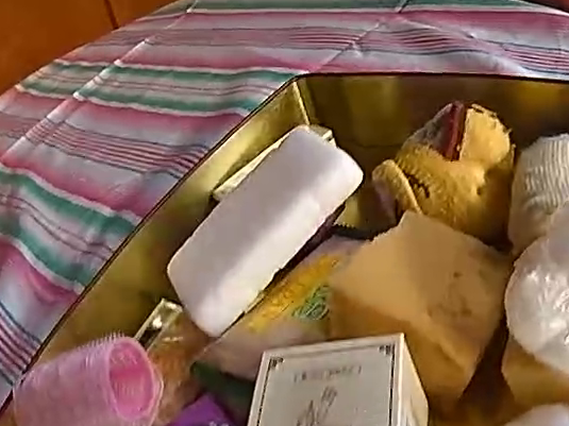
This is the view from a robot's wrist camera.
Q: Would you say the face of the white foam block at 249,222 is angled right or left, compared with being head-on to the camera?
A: Left.
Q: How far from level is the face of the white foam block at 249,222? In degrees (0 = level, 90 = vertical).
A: 15 degrees.
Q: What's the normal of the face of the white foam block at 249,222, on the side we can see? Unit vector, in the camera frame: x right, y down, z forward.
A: x=-0.52, y=-0.57, z=-0.63
